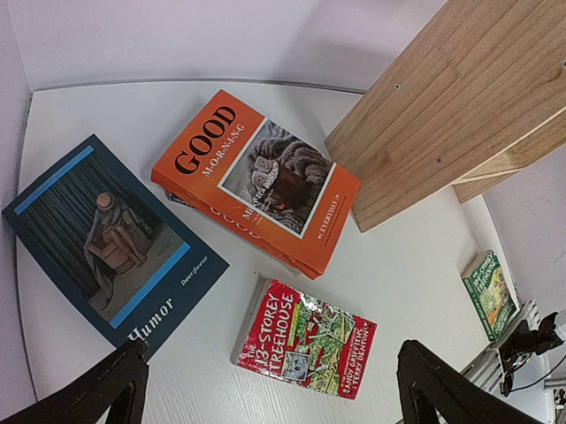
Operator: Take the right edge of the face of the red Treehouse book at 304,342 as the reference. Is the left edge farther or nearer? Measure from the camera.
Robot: Nearer.
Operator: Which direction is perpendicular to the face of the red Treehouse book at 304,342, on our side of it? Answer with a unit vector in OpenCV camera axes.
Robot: (0.38, -0.34, -0.86)
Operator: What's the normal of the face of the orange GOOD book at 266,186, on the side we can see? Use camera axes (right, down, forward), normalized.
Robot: (0.36, -0.29, -0.89)
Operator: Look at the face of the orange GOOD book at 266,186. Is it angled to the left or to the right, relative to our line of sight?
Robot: Right.
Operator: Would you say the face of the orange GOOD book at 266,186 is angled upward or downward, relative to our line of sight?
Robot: Up.
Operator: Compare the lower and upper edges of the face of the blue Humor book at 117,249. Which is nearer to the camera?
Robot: Lower.
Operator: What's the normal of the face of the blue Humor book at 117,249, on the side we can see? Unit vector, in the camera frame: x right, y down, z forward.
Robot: (0.39, -0.37, -0.85)
